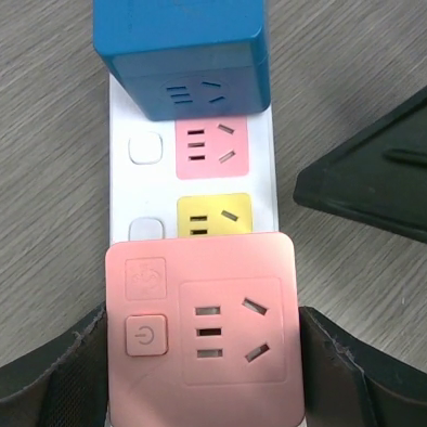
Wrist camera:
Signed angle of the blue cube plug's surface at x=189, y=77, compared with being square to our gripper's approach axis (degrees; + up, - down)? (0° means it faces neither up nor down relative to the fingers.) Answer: -33
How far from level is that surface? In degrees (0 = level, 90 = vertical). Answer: 90°.
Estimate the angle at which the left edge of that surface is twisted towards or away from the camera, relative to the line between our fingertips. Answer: Towards by 4°.
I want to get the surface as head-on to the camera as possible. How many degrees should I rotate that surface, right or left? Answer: Turn it left by 5°.
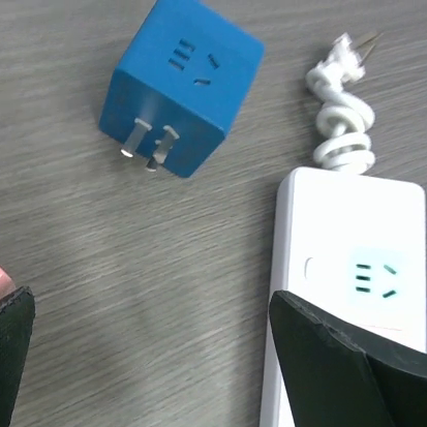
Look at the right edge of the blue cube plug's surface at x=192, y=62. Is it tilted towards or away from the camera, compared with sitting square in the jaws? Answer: Away.
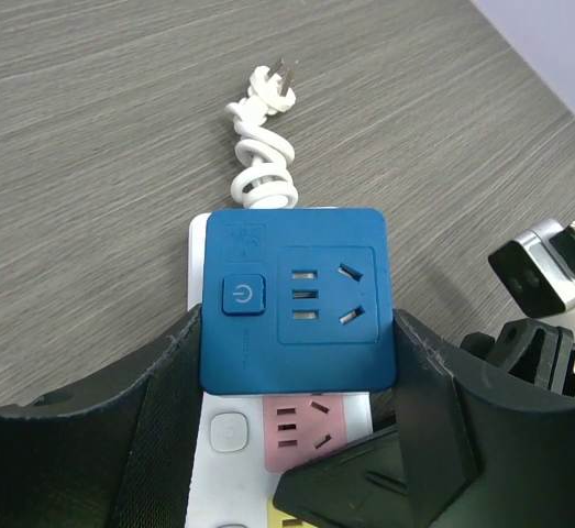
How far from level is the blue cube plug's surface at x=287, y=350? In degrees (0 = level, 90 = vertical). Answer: 17°.
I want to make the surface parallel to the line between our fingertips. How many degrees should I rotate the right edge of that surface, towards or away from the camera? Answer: Turn it towards the camera by 2°.
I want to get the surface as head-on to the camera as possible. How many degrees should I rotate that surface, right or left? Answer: Turn it right by 1°.
